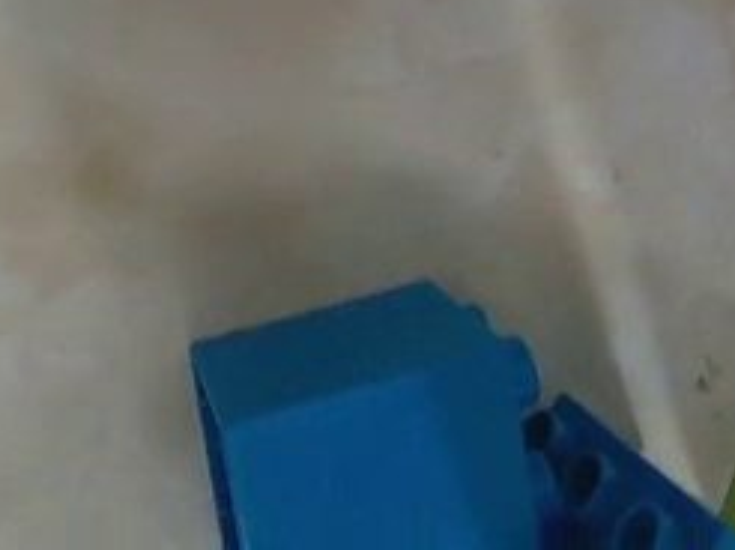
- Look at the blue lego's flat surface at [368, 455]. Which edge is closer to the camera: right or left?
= the left edge
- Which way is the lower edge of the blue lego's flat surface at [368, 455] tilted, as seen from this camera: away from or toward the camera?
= away from the camera
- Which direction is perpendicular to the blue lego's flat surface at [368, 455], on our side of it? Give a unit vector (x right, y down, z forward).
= [0.29, 0.22, -0.93]
